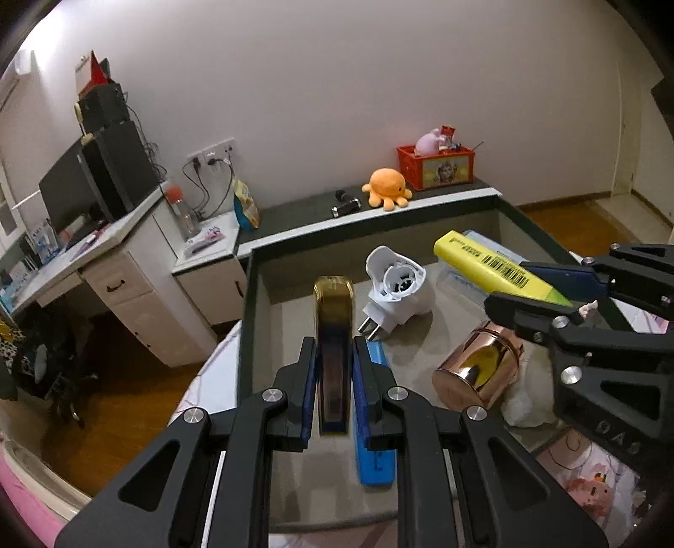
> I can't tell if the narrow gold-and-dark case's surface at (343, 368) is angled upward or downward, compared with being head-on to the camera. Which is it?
down
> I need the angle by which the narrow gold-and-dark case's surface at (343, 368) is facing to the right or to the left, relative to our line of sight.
5 deg right
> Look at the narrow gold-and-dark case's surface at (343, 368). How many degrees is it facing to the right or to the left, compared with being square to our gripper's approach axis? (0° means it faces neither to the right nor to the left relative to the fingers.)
1 deg right
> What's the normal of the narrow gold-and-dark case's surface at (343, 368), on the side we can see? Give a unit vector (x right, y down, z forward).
(0.06, 0.17, -0.98)
